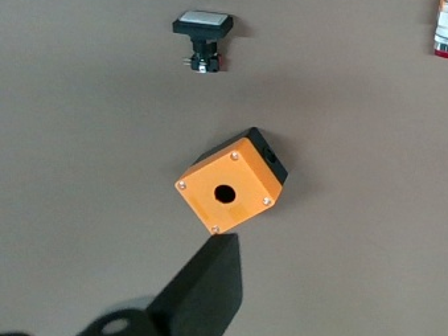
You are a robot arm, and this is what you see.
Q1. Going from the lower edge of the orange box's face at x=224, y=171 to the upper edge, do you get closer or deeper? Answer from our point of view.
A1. closer

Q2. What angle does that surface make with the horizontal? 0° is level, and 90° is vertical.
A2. 1 degree

